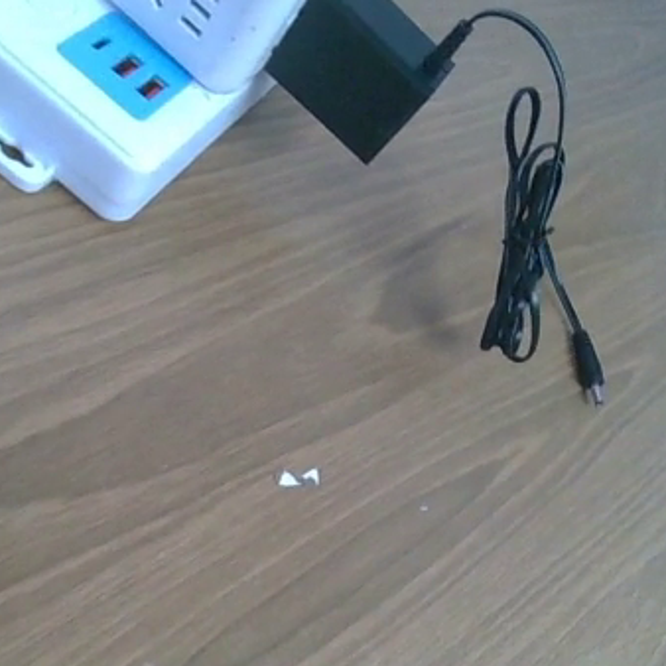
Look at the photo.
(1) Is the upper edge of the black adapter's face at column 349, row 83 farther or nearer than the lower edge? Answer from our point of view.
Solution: Nearer.
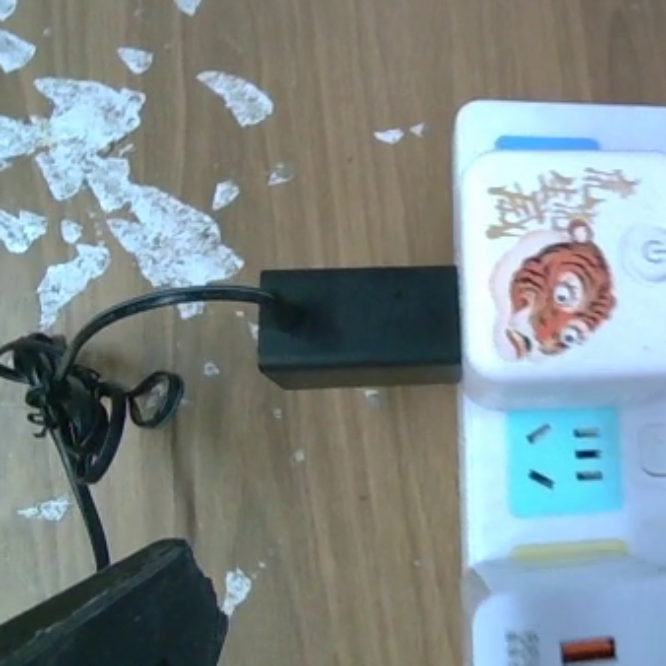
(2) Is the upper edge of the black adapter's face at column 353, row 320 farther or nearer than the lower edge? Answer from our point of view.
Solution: Farther.
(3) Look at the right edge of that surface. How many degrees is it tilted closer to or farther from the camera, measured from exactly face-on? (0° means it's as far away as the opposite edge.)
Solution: Closer to the camera by 8 degrees.
